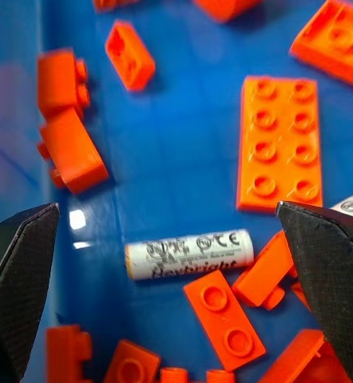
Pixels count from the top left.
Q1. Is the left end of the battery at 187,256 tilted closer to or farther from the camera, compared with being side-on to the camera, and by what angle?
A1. Closer by 7 deg.

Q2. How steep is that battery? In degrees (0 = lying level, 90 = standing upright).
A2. 2 deg.

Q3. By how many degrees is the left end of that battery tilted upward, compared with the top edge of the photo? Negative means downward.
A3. -9

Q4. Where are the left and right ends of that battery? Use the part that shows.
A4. 126,266 and 252,245

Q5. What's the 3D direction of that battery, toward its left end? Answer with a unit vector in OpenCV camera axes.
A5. [-0.98, 0.17, -0.12]

